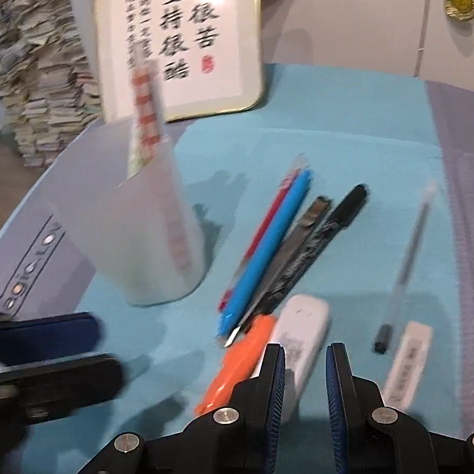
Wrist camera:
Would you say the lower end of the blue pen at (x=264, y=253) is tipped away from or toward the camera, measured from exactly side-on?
Toward the camera

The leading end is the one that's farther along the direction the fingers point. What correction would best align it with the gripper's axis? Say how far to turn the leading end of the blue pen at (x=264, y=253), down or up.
Turn it 40° down

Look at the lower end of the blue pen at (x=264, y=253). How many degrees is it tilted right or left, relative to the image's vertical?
29° left

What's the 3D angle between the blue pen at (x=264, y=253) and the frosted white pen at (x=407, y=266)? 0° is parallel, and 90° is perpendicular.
5°

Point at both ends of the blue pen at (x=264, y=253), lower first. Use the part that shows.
(x=220, y=336) and (x=311, y=170)

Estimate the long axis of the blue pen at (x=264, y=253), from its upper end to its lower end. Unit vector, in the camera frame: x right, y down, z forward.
x=-0.45, y=0.72, z=-0.52

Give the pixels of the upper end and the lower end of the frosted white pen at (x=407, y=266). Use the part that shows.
(x=432, y=179) and (x=377, y=352)

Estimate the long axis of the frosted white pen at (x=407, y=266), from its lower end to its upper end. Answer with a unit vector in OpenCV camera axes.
x=0.52, y=-0.71, z=0.48

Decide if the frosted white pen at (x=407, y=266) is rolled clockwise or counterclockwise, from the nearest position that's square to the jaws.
Clockwise

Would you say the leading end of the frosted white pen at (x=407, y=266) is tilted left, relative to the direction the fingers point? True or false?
False

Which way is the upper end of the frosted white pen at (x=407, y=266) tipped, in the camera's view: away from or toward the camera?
Away from the camera

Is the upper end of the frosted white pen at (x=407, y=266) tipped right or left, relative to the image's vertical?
Right

